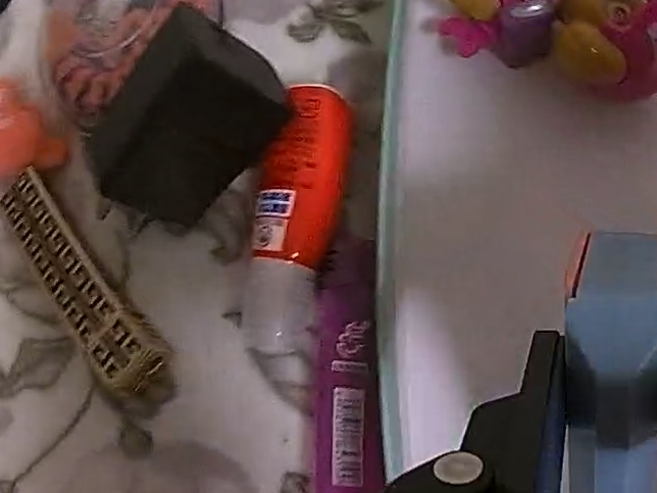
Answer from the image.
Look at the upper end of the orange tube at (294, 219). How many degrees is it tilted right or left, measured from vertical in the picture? right by 13°
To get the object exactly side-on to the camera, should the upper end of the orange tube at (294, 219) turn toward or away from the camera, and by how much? turn it toward the camera by 8°
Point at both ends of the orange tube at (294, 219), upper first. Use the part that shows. (330, 88) and (268, 353)
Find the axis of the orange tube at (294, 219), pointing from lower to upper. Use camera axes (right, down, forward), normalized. [0.22, -0.97, 0.11]
